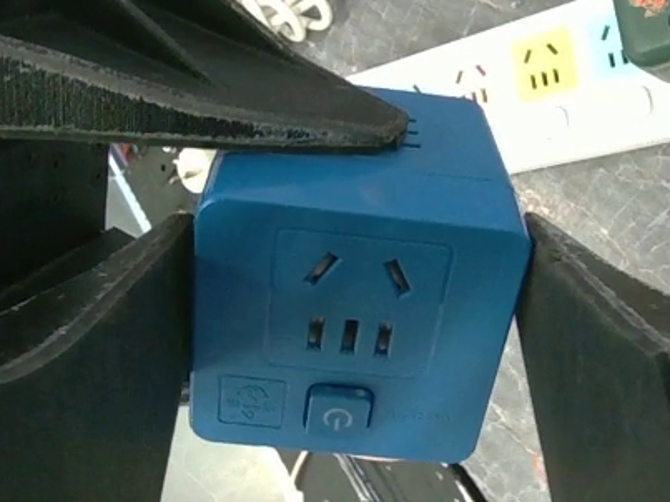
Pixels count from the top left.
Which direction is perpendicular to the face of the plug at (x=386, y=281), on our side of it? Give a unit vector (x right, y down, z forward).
[-0.05, 0.50, -0.87]
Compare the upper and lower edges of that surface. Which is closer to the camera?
upper
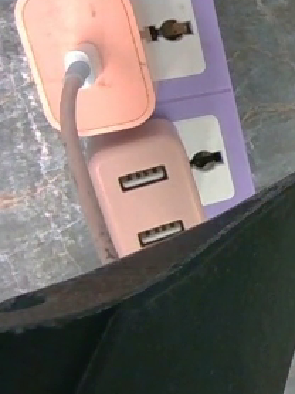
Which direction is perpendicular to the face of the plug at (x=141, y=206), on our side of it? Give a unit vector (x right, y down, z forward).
[0.04, 0.16, -0.99]
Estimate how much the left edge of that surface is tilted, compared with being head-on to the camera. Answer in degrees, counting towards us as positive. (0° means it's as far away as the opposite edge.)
2
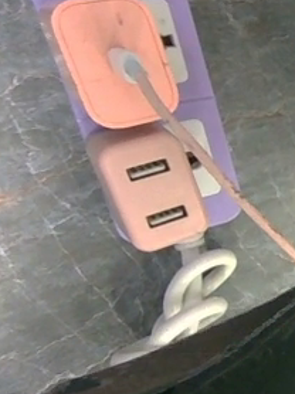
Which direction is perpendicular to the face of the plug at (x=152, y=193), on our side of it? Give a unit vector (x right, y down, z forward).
[0.15, 0.20, -0.97]
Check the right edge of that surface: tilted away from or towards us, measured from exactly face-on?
away
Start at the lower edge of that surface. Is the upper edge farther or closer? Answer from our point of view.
closer
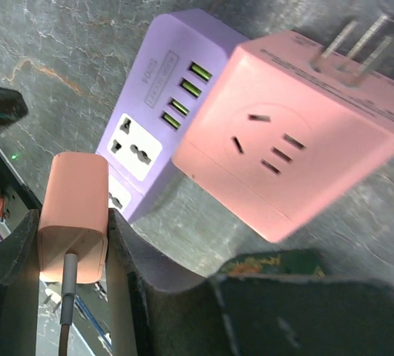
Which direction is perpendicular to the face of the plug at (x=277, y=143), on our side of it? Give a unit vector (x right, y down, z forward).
[-0.47, 0.36, -0.81]
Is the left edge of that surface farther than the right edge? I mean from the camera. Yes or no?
yes
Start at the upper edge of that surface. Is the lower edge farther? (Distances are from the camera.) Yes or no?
yes
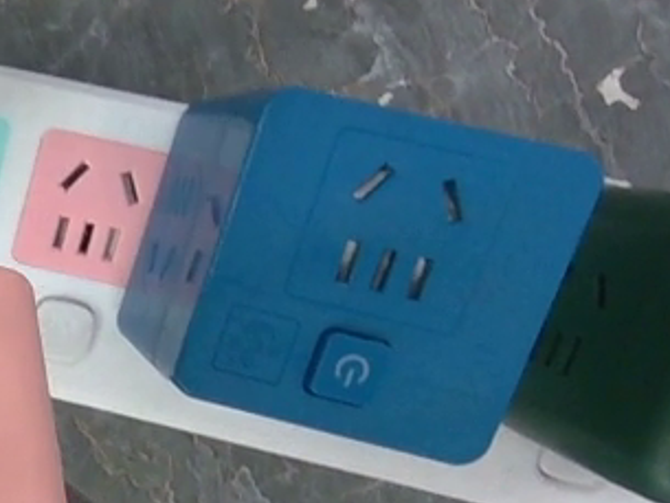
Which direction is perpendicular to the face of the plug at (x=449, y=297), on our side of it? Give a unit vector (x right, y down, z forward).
[0.35, 0.11, -0.93]
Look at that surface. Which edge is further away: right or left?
right
